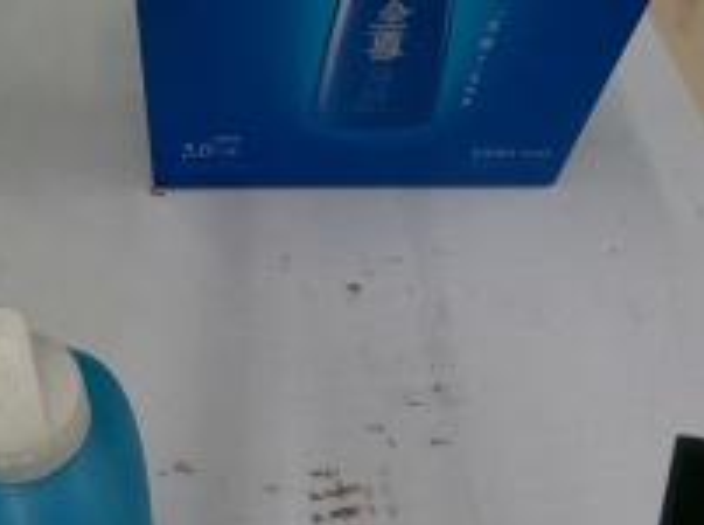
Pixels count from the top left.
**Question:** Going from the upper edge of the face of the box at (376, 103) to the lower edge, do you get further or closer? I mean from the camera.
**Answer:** Further

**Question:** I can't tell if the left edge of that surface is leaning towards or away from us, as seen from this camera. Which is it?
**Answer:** Towards

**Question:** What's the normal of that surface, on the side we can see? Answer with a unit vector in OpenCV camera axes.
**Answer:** (0.11, 0.74, -0.66)

